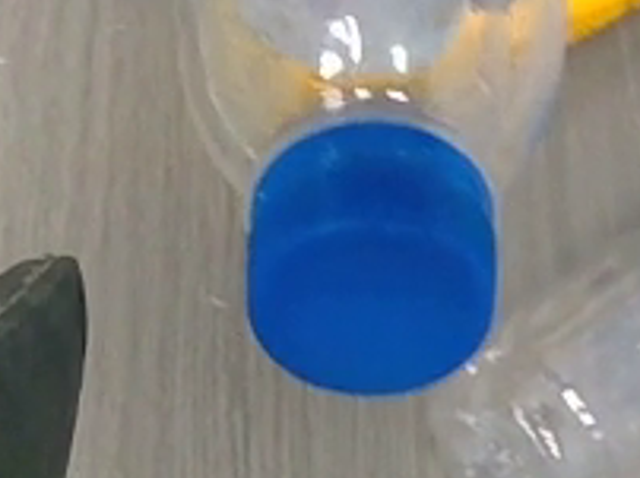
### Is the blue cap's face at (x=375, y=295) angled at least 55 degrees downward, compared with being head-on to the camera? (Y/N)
N

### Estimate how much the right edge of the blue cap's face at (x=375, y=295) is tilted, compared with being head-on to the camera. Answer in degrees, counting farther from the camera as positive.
5

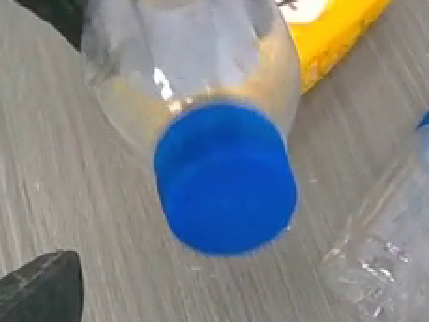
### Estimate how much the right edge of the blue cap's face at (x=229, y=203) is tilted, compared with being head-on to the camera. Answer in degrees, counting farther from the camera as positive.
8

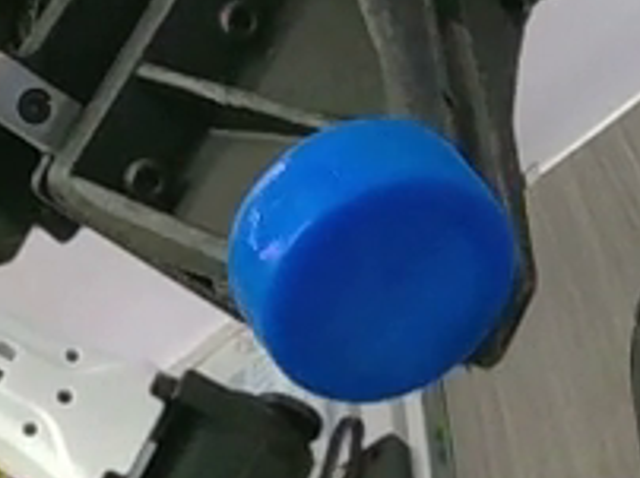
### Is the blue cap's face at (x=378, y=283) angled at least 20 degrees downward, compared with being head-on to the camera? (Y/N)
Y

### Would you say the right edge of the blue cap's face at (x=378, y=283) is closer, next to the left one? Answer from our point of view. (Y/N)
N

